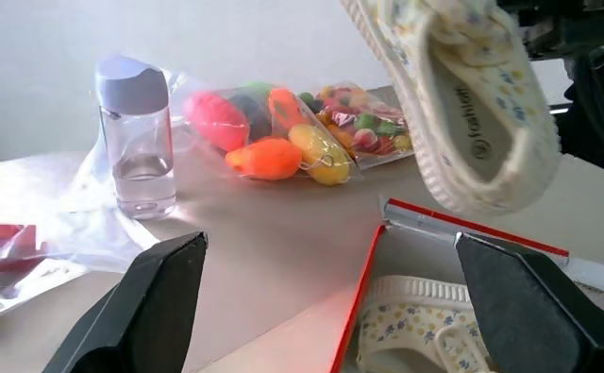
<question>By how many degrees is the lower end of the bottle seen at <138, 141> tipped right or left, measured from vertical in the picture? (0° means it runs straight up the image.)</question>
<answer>9 deg right</answer>
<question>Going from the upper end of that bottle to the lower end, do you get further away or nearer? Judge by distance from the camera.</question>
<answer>Further away</answer>
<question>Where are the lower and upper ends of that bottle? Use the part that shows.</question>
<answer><150, 218> and <125, 55></answer>
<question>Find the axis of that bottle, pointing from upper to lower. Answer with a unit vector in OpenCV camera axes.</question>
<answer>x=-0.06, y=0.92, z=0.39</answer>
